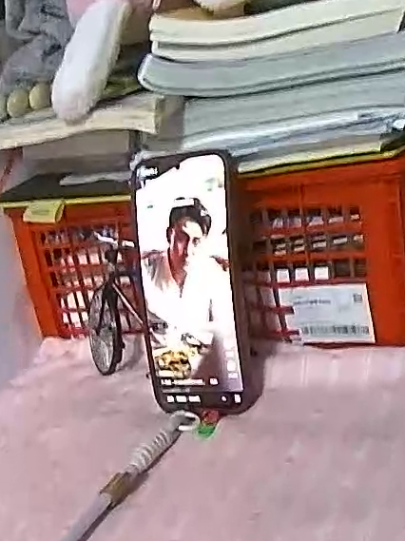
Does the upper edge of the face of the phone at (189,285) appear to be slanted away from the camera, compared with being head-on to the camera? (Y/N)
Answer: N
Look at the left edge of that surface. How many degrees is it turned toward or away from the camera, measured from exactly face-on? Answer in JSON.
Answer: {"direction": "away", "degrees": 31}
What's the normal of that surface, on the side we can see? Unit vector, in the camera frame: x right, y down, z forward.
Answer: x=-0.48, y=0.17, z=-0.86
